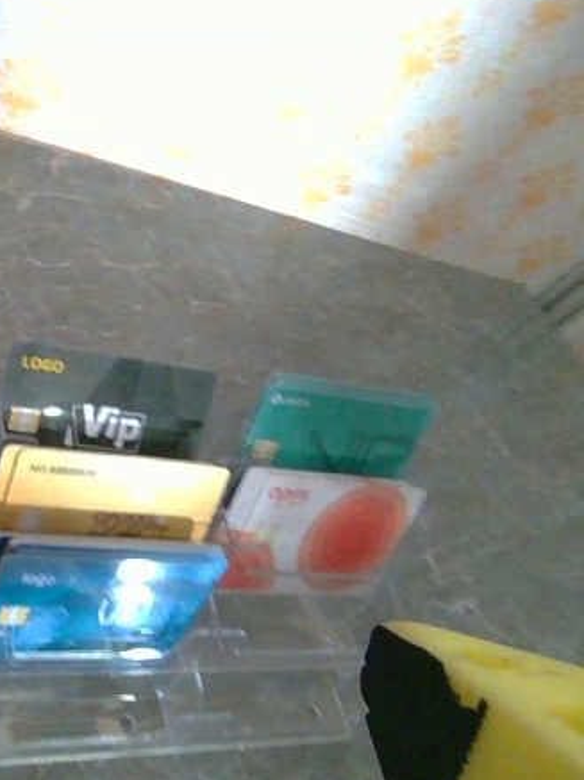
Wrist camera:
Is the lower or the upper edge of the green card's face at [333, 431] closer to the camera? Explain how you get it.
Normal (right, down, forward): x=0.60, y=0.36, z=-0.71
Result: The upper edge
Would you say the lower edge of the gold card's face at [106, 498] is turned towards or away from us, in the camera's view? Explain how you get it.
Normal (right, down, forward): x=0.59, y=0.38, z=-0.72
Result: Away from us
